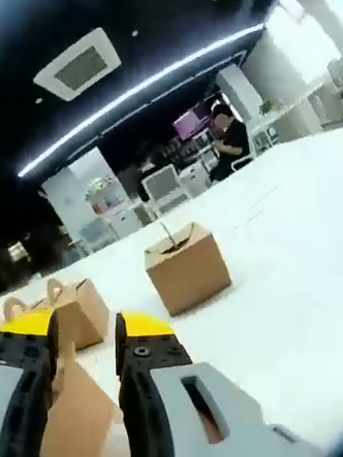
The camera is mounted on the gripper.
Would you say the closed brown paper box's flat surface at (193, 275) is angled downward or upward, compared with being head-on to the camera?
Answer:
downward
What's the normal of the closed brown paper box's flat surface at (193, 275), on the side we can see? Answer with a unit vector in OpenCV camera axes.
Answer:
[0.13, 0.19, -0.97]
